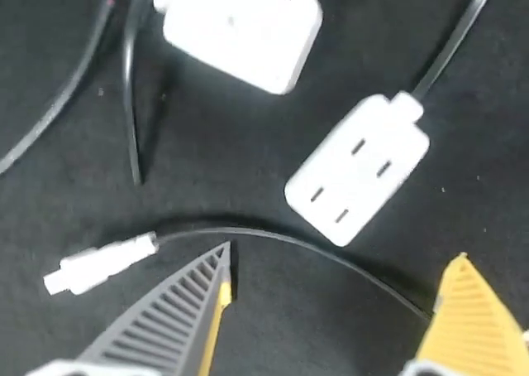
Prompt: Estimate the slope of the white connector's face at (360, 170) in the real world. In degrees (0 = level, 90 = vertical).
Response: 8°

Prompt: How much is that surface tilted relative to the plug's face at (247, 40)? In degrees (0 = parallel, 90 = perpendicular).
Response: 8°

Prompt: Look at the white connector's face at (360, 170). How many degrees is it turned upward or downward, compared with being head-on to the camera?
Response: downward by 5°

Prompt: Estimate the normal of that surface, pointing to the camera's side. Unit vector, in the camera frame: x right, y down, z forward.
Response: (-0.14, 0.13, -0.98)

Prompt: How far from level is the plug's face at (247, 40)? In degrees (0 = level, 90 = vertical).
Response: 2°

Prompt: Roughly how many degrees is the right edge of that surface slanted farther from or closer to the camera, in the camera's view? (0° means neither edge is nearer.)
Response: closer to the camera by 12°

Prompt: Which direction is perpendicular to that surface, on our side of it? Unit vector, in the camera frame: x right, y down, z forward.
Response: (-0.16, 0.27, -0.95)

